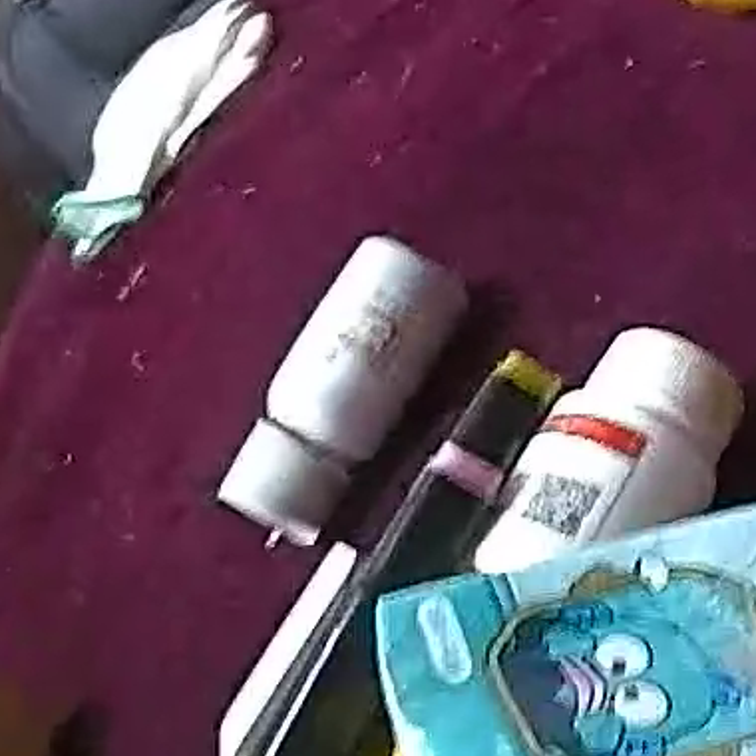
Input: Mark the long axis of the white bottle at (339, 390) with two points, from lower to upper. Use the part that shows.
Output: (258, 526) and (423, 256)
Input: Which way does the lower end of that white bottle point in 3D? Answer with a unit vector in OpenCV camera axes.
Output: (-0.52, 0.85, -0.07)
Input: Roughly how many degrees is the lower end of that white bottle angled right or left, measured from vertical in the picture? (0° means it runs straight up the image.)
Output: 31° left.
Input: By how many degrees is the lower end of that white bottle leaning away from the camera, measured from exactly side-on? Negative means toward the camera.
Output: -2
